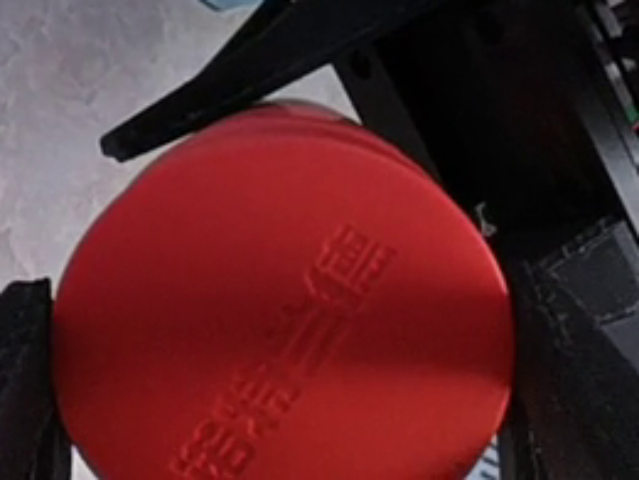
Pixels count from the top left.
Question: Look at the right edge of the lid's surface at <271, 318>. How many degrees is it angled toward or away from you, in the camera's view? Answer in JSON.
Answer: {"direction": "away", "degrees": 1}

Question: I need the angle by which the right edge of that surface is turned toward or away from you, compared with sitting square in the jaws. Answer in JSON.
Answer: {"direction": "away", "degrees": 1}

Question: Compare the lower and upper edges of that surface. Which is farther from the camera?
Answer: lower

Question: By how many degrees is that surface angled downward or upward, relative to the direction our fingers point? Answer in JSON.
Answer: {"direction": "up", "degrees": 44}

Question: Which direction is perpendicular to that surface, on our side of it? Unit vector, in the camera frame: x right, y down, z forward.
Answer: x=0.07, y=0.09, z=-0.99

